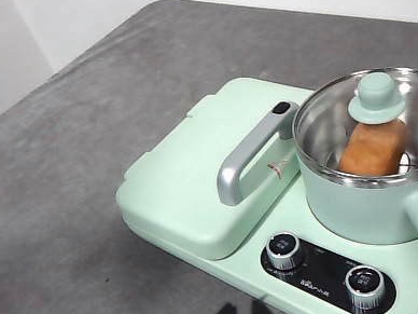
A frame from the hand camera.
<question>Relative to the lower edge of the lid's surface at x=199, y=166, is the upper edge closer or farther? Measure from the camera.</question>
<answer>Farther</answer>
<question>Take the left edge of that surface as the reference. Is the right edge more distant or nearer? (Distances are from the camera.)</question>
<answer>Nearer</answer>
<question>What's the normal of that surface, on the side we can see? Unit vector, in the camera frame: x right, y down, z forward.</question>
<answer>[-0.28, -0.72, -0.64]</answer>
